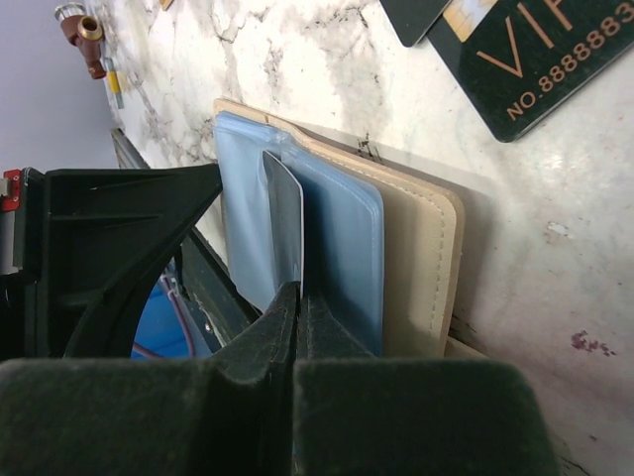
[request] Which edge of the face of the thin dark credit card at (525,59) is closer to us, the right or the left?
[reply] The right edge.
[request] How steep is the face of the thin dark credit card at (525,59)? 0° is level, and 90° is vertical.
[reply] 1 degree.
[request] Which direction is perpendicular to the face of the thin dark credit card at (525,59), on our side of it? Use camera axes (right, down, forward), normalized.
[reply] [-0.84, 0.27, -0.47]
